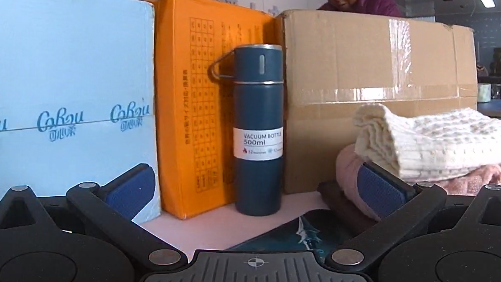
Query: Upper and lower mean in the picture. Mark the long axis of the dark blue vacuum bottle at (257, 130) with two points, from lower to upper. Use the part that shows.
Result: (254, 215) and (259, 44)
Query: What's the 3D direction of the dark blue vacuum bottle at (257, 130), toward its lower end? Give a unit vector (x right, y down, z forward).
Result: (-0.02, 0.98, 0.20)
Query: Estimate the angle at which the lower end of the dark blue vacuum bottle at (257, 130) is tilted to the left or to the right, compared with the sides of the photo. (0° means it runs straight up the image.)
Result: to the left by 1 degree
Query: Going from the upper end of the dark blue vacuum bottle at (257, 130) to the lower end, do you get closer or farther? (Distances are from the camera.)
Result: farther
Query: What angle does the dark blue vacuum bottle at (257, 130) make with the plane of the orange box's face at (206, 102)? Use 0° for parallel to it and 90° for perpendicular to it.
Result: 3 degrees
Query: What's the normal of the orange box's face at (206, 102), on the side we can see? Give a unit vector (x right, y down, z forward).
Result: (0.73, 0.10, -0.68)
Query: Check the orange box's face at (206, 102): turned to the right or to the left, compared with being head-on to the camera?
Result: to the right
